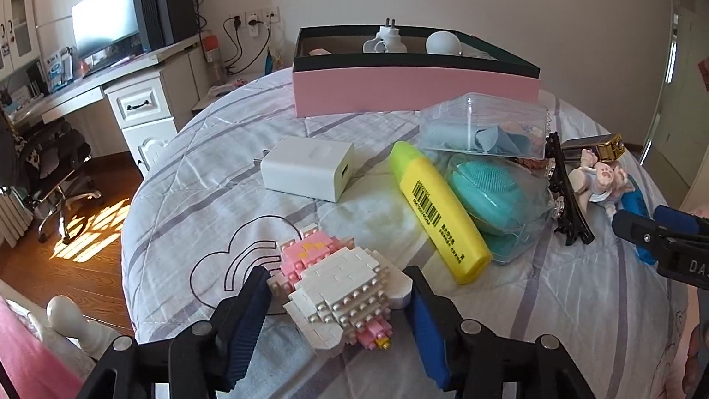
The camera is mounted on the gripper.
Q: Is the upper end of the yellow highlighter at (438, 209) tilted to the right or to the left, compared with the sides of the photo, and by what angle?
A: Left by 32°
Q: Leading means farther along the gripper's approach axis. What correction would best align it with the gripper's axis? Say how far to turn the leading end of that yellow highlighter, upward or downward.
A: Turn it down by 28°
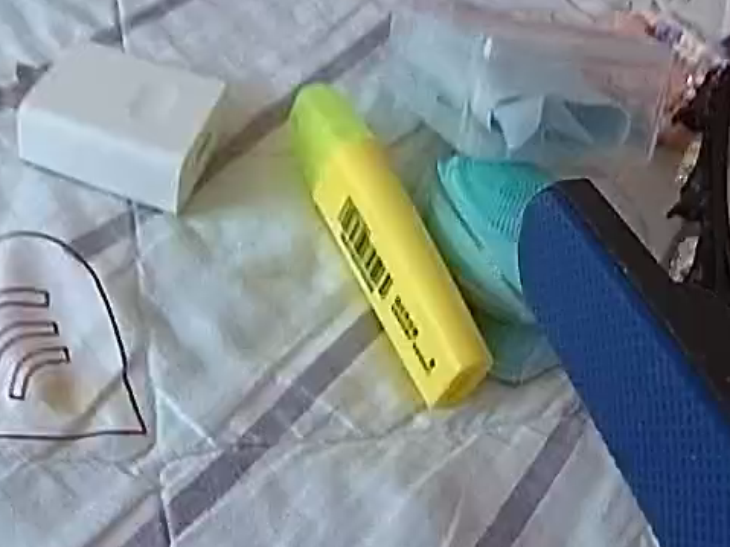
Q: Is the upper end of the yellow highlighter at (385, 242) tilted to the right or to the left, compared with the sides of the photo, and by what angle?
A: Left by 28°
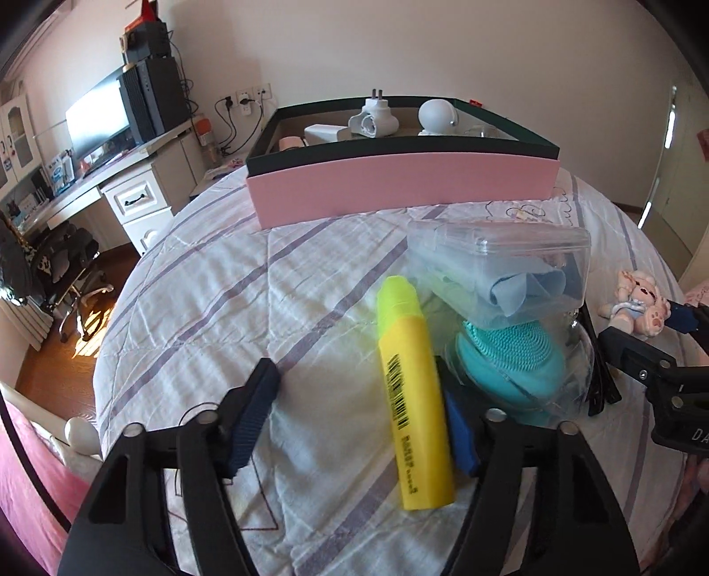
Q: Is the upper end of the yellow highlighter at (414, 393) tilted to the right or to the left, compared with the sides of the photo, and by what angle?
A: Left by 9°
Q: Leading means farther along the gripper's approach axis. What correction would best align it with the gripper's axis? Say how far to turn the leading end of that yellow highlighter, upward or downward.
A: Turn it down by 40°
